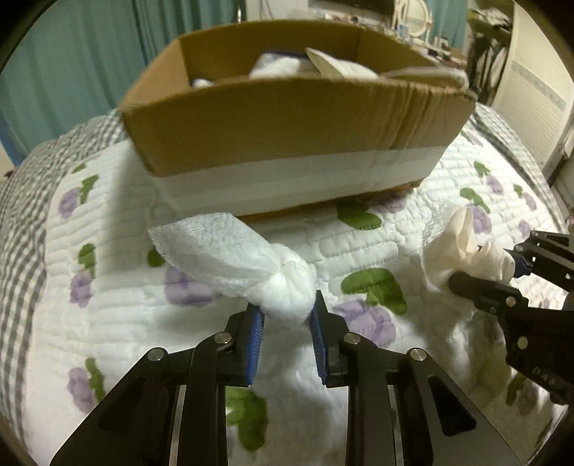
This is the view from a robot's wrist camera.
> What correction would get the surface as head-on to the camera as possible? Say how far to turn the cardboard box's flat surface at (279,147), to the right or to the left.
Turn it left by 17 degrees
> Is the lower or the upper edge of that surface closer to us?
Upper
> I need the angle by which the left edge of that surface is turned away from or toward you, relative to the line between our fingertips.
Toward by 14 degrees
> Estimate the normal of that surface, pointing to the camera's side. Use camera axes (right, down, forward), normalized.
(0.25, 0.85, -0.47)
